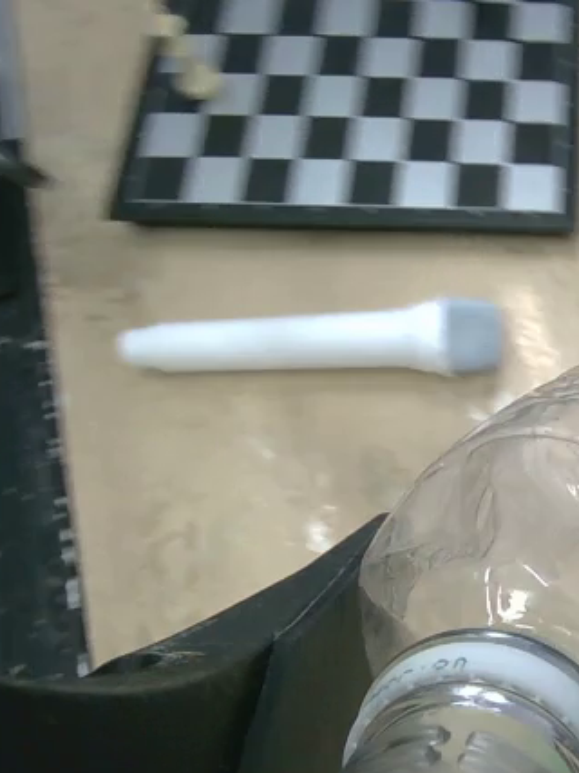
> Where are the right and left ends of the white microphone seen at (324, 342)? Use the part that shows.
(502, 334) and (118, 352)
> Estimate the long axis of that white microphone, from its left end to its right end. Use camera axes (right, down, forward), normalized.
[0.90, -0.05, -0.44]
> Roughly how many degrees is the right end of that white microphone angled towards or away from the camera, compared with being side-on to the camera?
25 degrees towards the camera.
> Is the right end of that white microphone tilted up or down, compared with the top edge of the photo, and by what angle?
3 degrees up.
